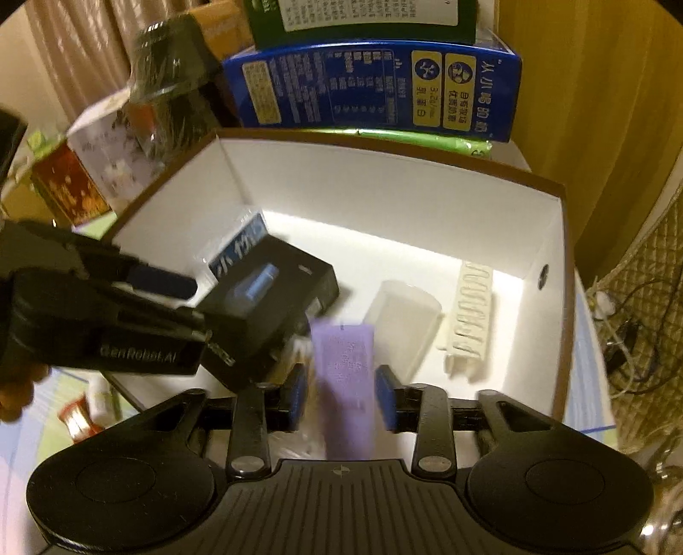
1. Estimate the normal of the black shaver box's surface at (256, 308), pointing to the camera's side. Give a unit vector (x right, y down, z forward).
(-0.09, -0.58, -0.81)
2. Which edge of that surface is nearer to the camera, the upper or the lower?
Lower.
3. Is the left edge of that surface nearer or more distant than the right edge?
More distant.
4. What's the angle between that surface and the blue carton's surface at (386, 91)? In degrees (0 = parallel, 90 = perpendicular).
89°.
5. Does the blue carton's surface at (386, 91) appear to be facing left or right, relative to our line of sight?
Left.
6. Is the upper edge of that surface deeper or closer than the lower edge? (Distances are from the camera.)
Closer.
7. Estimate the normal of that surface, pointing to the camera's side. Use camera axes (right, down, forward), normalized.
(-0.27, 0.79, -0.56)
